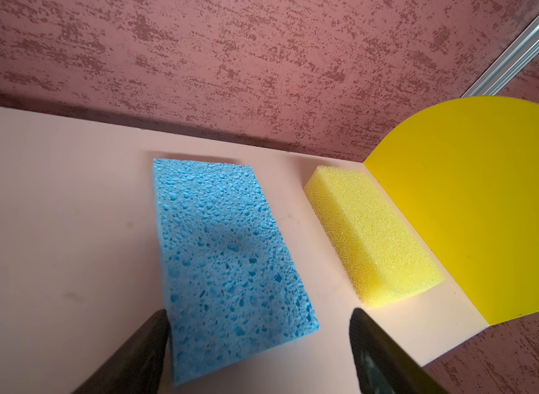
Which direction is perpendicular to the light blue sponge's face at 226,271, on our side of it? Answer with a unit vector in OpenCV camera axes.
x=0.40, y=-0.66, z=-0.64
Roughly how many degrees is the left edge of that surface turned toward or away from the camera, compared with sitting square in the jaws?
21° toward the camera.
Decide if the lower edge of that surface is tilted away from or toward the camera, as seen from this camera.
Toward the camera.
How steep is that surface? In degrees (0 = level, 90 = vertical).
0°.
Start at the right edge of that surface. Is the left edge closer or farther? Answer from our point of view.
Closer.
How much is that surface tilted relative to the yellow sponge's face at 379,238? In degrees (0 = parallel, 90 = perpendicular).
1°.
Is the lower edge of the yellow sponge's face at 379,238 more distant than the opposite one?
No.
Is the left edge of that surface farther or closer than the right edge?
Closer.
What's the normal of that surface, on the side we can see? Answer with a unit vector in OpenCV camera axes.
x=0.39, y=-0.66, z=-0.64
